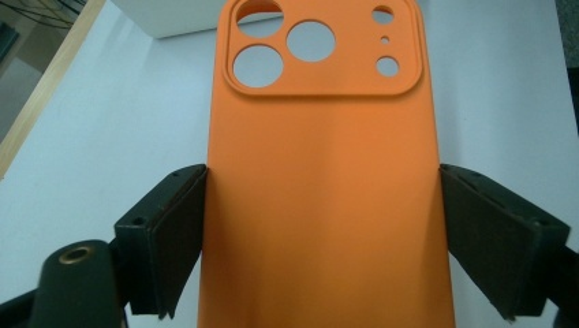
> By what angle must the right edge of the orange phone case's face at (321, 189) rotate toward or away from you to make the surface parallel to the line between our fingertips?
turn it away from me by 2 degrees
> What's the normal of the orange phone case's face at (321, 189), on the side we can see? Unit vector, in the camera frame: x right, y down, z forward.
[-0.04, -0.21, -0.98]
